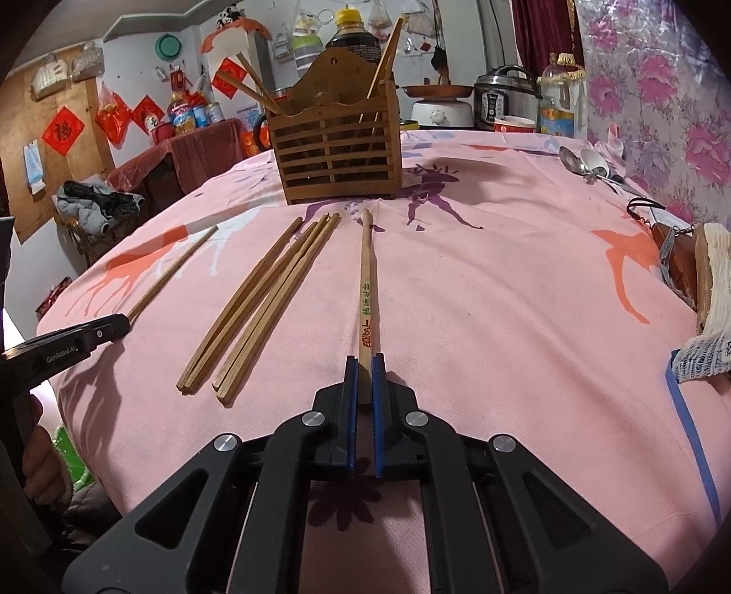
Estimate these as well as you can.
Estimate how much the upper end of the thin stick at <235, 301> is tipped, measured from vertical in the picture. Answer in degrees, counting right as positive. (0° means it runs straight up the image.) 36
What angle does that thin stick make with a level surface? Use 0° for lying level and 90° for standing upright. 1 degree
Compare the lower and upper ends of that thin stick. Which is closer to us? Lower
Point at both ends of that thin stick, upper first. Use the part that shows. <302, 218> and <177, 388>
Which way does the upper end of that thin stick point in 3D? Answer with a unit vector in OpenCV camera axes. (0.18, -0.63, 0.75)
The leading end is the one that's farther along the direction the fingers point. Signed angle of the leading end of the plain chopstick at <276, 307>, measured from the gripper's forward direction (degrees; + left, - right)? -13
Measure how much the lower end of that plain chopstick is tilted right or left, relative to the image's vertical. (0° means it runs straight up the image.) 32 degrees left
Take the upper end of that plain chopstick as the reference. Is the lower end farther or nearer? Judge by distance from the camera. Nearer
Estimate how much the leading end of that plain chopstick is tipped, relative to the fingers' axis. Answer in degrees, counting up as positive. 25
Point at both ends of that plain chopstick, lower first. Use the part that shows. <221, 402> and <338, 214>
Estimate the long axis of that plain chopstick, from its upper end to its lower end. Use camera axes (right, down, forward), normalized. (-0.21, 0.64, -0.74)
